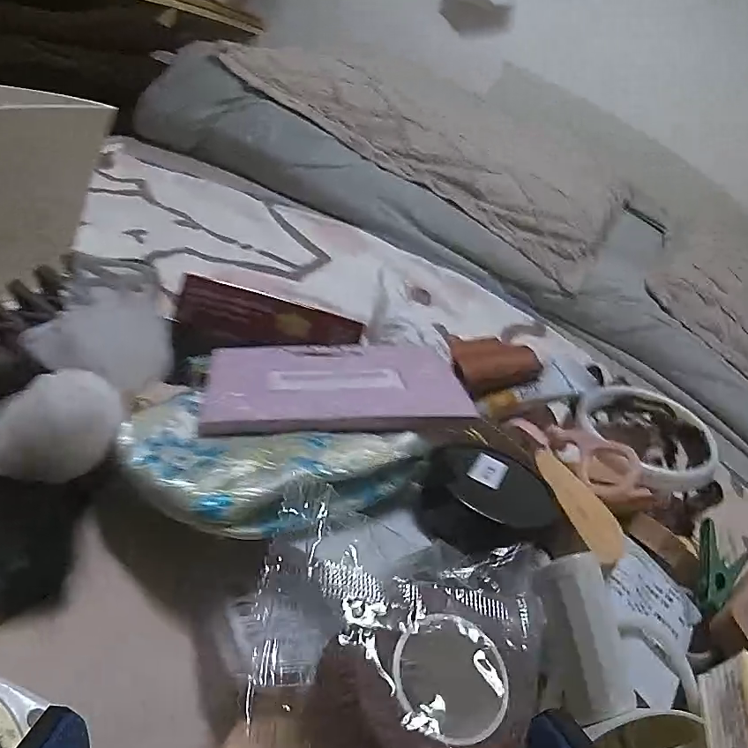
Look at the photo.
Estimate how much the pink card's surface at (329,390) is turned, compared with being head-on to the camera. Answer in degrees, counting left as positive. -3
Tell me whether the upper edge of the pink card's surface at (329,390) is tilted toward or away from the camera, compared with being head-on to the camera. Away
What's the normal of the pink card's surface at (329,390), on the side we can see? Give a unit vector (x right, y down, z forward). (0.07, -0.91, -0.40)
